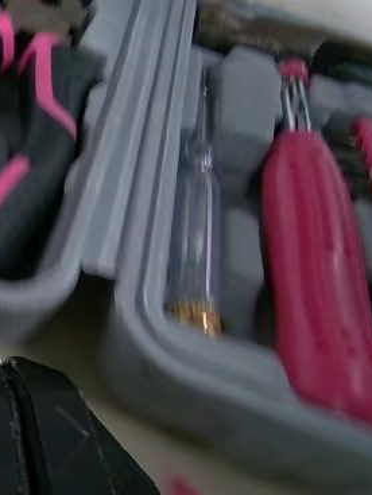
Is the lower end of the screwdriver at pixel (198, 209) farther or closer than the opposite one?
Closer
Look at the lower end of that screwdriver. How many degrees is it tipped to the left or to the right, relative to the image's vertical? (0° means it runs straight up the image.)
3° to the left
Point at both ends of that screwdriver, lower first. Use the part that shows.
(191, 334) and (204, 71)
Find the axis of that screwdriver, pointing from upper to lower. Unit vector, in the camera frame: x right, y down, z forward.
[-0.03, 0.59, -0.81]
